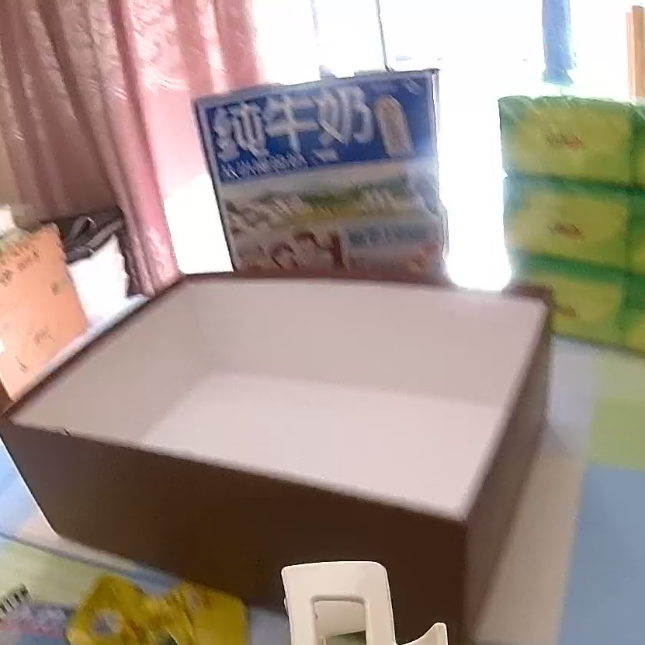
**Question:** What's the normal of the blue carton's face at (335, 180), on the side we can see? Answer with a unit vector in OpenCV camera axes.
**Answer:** [-0.13, 0.44, -0.89]

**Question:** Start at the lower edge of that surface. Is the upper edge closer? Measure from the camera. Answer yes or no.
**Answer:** yes

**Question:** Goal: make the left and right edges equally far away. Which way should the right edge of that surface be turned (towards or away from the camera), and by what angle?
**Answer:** turn it 7° away from the camera

